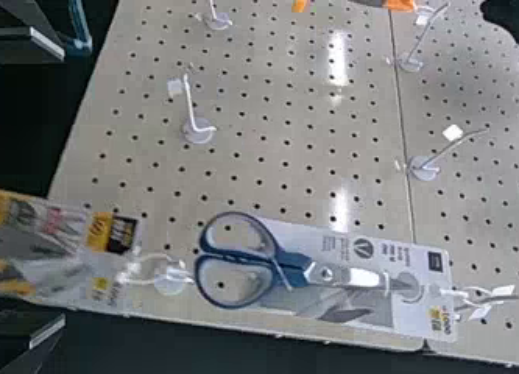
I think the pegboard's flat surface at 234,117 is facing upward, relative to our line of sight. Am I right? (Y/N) Y
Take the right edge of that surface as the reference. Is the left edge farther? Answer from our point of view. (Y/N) N
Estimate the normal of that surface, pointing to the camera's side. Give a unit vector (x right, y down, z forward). (0.23, -0.38, -0.90)
